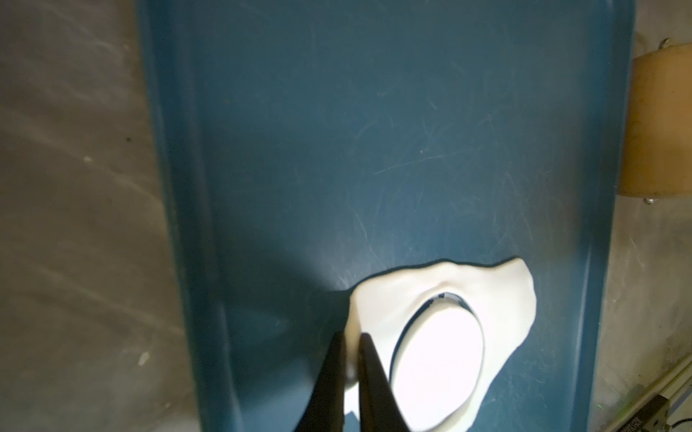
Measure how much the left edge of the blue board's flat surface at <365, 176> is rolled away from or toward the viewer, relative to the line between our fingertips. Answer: Toward the viewer by 24 degrees.
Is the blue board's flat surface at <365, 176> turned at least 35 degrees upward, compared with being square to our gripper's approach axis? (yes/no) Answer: No.
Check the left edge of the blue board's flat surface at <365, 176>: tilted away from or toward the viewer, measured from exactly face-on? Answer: Toward the viewer.
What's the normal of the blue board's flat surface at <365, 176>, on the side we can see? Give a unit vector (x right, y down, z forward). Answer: (0.39, 0.15, -0.91)
